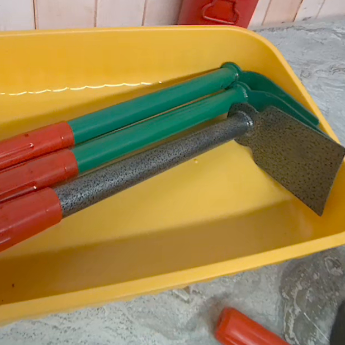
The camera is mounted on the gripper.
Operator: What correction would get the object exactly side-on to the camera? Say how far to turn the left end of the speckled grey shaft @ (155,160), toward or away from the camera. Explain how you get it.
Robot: Ends: left (58,203); right (251,118)
Axis, right to left (right, down, forward): x=-0.72, y=0.33, z=-0.62
Result: turn it 40 deg away from the camera
